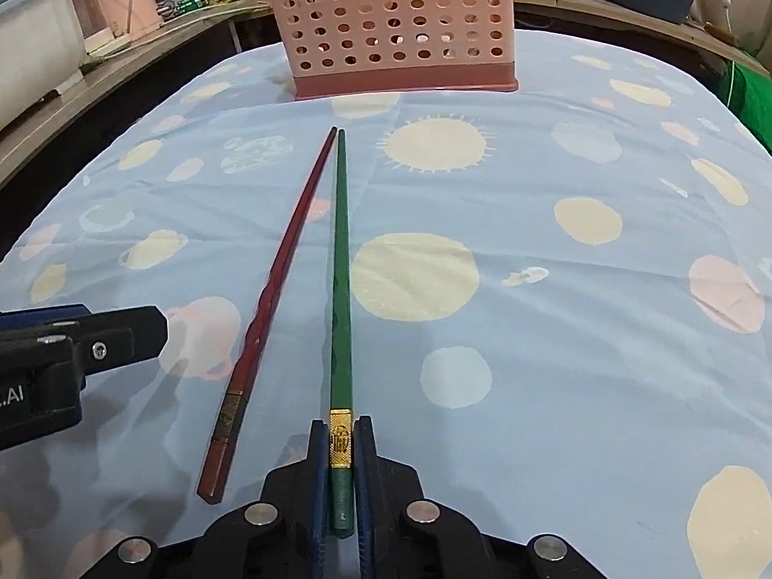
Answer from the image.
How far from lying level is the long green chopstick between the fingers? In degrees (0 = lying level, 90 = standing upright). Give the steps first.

Ends: upper column 341, row 130; lower column 341, row 537
Axis, lower to upper (right, down, forward): x=-0.07, y=-0.72, z=0.69
Up: x=-0.11, y=-0.66, z=-0.74
Result: 2 degrees

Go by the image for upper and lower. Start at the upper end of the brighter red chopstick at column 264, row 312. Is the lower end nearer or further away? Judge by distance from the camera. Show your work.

Ends: lower column 206, row 502; upper column 334, row 127
Axis, upper to lower (right, down, forward): x=-0.09, y=0.74, z=-0.67
Result: Nearer

